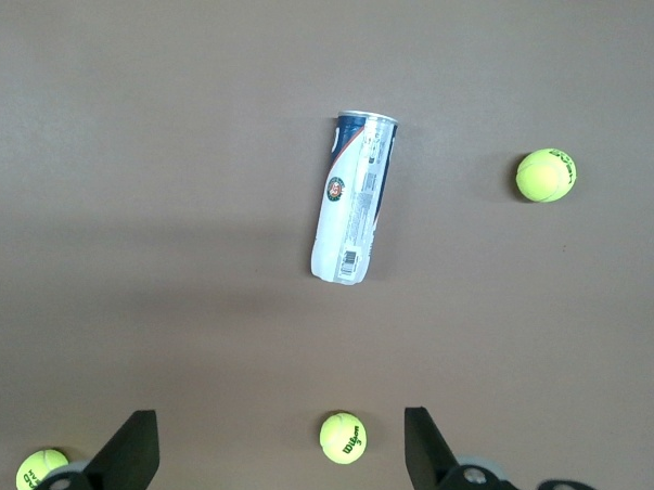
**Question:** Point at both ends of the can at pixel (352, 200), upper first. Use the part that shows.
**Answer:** (371, 112) and (334, 282)

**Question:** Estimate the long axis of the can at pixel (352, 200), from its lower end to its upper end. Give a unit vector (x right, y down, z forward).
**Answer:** (0.20, -0.97, -0.15)

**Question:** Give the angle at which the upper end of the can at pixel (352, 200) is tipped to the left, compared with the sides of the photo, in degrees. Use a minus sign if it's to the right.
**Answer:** -12

